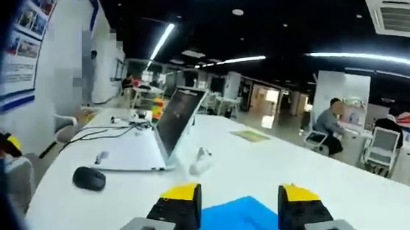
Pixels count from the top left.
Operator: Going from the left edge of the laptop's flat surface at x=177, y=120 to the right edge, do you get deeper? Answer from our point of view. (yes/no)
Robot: No
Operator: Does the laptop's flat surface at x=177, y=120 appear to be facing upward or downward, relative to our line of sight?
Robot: Upward
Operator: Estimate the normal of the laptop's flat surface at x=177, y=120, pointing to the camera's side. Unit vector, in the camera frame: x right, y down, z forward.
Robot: (-0.78, -0.46, -0.43)
